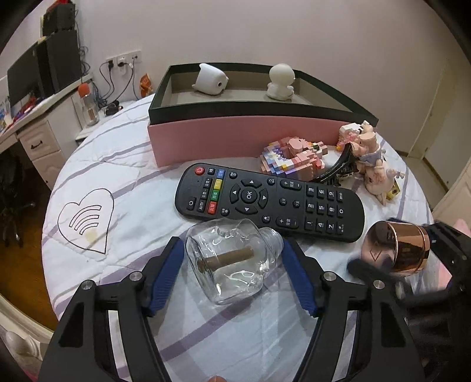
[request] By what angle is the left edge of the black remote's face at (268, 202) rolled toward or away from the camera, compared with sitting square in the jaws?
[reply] 3 deg away from the camera
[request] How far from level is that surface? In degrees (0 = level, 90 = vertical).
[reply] 14 deg
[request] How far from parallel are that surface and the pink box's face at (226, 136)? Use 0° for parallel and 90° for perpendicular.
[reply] 76 deg
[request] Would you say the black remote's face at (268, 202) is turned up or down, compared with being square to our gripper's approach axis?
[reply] up
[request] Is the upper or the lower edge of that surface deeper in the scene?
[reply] the upper edge
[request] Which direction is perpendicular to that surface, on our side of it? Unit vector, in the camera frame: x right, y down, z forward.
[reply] x=-0.02, y=-0.46, z=-0.89
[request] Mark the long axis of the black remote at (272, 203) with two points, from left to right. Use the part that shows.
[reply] (178, 182) and (364, 223)
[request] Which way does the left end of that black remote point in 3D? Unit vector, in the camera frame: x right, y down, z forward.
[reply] x=-0.97, y=-0.21, z=0.13
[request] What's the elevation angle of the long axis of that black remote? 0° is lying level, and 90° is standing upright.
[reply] 2 deg
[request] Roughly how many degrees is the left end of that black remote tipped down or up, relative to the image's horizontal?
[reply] 13 deg up
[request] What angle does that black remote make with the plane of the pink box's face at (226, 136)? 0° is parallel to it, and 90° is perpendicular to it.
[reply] 27 deg
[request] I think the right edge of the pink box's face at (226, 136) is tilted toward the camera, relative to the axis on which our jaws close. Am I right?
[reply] nope
